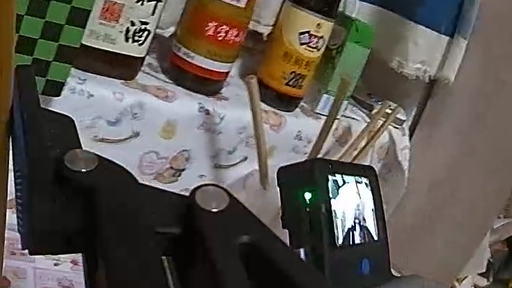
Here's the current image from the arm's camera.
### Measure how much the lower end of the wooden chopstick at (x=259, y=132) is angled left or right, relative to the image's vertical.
8 degrees right.

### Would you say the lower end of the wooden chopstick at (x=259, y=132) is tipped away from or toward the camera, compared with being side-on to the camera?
Away.

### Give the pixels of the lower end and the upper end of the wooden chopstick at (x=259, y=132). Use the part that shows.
(x=266, y=190) and (x=250, y=75)

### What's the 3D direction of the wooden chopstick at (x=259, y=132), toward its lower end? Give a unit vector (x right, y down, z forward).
[0.14, 0.72, 0.67]

